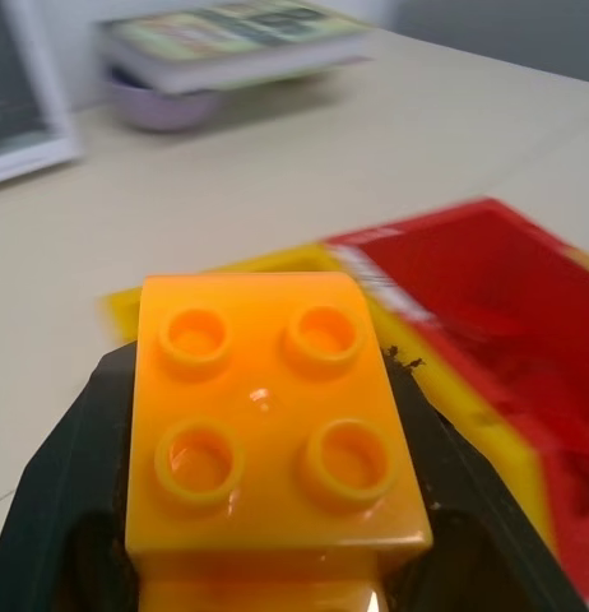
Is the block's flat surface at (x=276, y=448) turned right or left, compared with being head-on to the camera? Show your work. Normal (right, down, forward): x=0.16, y=-0.53, z=-0.83
Result: Right
